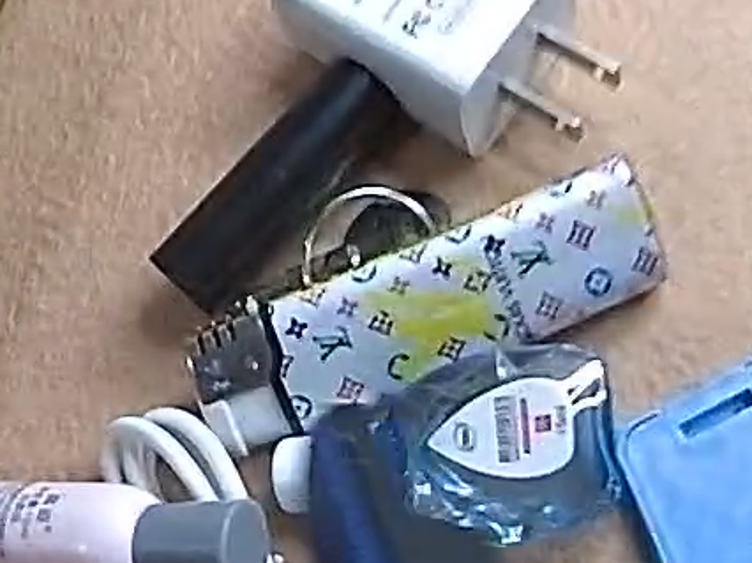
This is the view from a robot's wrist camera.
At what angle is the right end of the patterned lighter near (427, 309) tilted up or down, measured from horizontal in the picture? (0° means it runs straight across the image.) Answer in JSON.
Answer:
{"direction": "up", "degrees": 21}
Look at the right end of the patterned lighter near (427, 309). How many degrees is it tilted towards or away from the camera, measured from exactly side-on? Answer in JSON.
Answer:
{"direction": "towards", "degrees": 2}
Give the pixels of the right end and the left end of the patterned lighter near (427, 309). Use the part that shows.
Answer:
(653, 217) and (195, 393)
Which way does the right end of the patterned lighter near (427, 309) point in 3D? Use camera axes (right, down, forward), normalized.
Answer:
(0.93, -0.35, -0.06)
